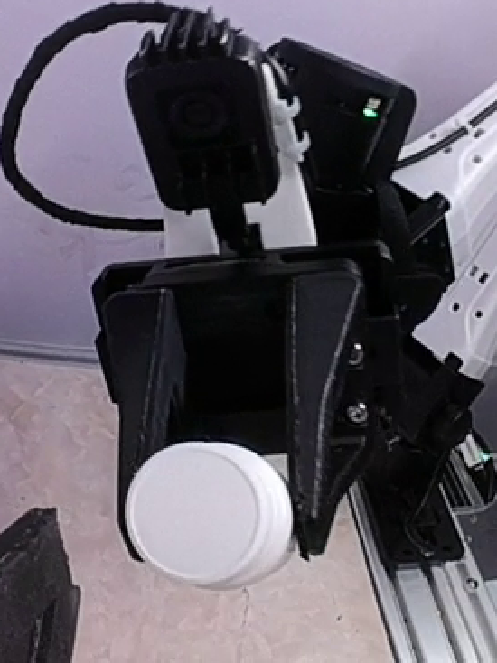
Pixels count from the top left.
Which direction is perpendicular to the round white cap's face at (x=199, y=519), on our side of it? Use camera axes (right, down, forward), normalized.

(-0.21, -0.26, -0.94)

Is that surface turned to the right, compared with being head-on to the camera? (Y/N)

N

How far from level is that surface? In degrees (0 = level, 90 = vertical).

43 deg

